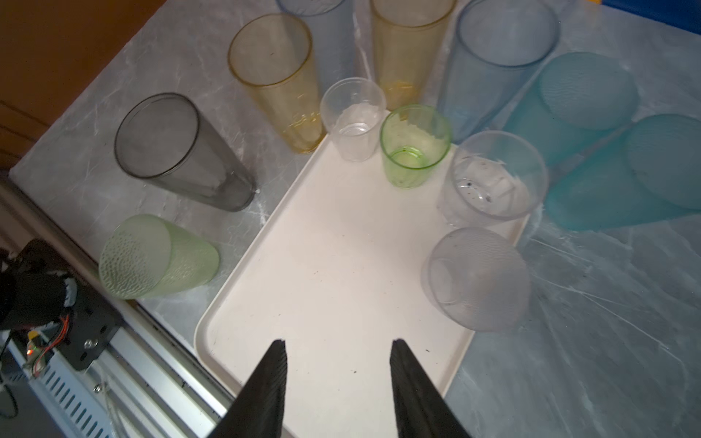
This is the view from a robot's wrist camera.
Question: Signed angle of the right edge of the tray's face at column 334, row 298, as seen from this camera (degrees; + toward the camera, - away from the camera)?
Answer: 8

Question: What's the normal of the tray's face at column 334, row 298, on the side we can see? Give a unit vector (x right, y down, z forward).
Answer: (-0.08, -0.26, -0.96)

